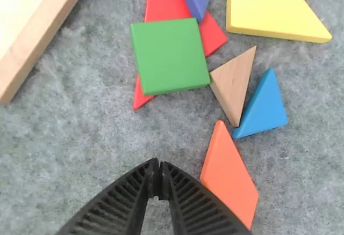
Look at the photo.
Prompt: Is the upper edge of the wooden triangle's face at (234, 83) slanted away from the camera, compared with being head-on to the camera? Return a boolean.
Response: true

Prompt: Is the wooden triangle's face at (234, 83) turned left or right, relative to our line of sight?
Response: right

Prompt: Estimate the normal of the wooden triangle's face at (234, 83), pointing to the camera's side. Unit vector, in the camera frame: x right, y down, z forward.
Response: [0.22, -0.07, -0.97]

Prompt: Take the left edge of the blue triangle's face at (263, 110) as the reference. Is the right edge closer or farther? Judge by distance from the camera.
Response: farther

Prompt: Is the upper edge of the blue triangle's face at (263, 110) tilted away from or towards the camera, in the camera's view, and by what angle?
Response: away from the camera by 8 degrees

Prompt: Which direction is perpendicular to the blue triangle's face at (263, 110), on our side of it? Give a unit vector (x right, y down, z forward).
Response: [0.21, -0.09, -0.97]

